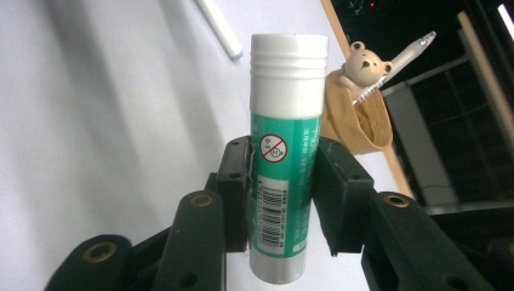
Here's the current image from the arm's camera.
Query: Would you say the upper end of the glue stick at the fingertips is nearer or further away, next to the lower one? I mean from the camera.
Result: Nearer
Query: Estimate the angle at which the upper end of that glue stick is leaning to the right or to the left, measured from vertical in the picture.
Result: 2 degrees right
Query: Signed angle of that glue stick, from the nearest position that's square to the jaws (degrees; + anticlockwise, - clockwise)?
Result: 0
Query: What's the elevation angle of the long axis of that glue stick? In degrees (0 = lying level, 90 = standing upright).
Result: 30 degrees
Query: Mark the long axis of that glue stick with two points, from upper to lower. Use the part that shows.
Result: (290,34) and (280,284)
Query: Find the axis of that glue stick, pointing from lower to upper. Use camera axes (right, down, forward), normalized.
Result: [0.00, -0.95, -0.31]
